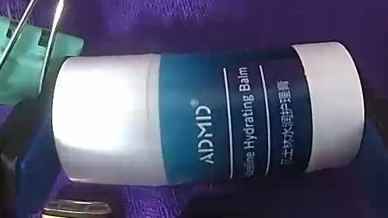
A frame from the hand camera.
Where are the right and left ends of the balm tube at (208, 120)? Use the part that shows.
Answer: (363, 102) and (52, 120)
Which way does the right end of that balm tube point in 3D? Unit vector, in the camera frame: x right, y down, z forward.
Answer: (1.00, -0.05, 0.01)
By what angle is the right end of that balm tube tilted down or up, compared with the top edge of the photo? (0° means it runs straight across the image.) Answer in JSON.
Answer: {"direction": "up", "degrees": 3}
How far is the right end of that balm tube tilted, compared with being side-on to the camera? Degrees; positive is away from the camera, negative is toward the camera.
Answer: 3
